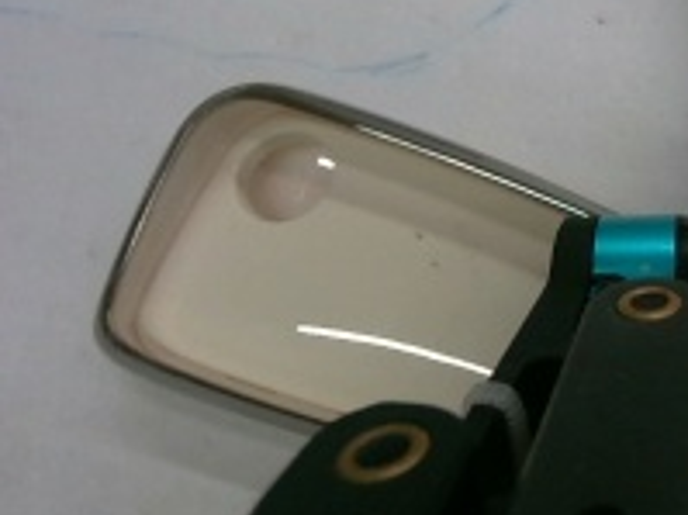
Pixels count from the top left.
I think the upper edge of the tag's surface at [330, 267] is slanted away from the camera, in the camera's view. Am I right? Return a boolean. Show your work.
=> Normal (right, down, forward): (-0.37, -0.36, -0.86)
Result: True
